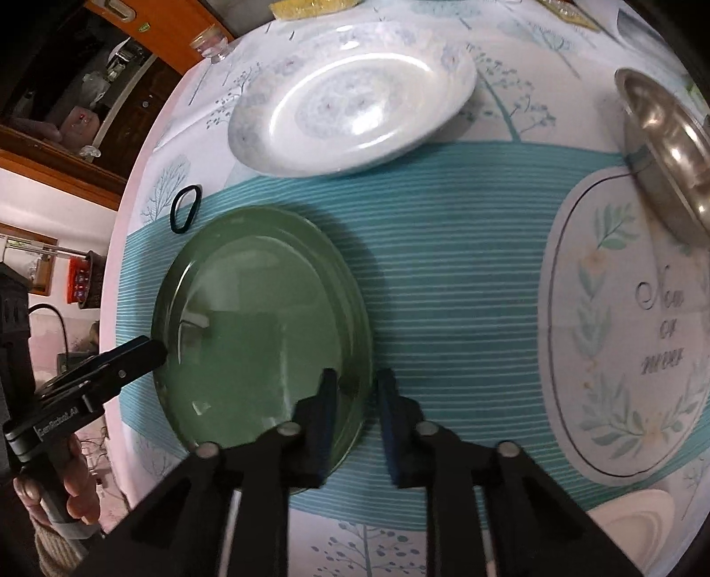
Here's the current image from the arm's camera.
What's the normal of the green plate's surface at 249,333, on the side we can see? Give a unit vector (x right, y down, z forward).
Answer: (-0.29, -0.14, -0.95)
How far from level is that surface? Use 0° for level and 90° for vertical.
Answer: 2°.
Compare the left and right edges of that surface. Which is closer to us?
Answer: Right.
